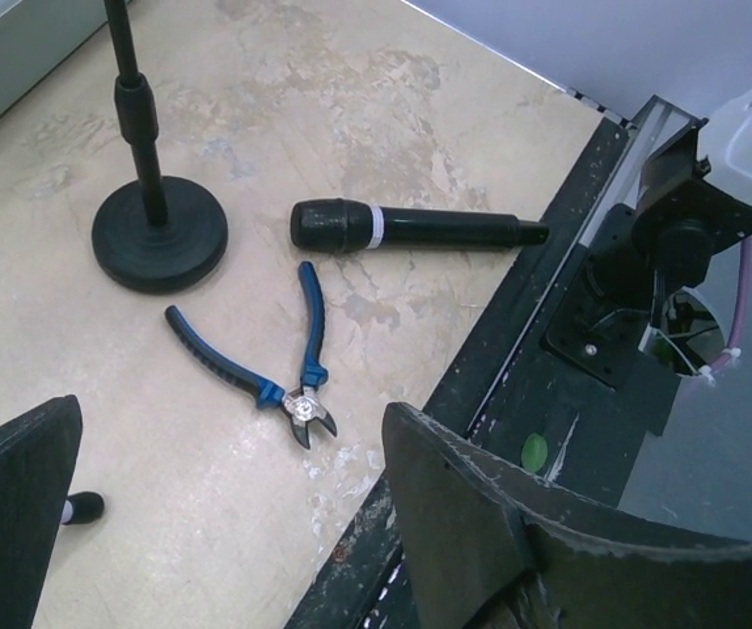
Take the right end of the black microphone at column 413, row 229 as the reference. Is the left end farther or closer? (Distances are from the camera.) closer
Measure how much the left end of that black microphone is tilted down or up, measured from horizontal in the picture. up by 2 degrees
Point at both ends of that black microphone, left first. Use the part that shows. column 291, row 225 and column 548, row 233
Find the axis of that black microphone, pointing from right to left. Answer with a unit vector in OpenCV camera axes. [-0.90, 0.01, -0.43]
